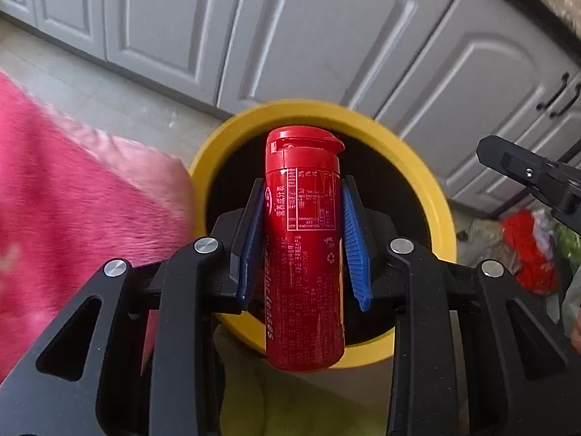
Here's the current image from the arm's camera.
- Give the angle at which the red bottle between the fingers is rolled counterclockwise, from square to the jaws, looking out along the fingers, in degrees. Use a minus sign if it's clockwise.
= -2
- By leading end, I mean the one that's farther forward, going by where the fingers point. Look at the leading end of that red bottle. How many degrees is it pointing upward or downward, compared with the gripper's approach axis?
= up by 52 degrees
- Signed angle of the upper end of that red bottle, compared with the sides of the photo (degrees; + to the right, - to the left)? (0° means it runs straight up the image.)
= 1
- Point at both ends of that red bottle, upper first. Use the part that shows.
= 306,125 and 300,371
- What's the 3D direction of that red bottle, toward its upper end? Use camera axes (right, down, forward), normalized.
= x=0.03, y=-1.00, z=0.07
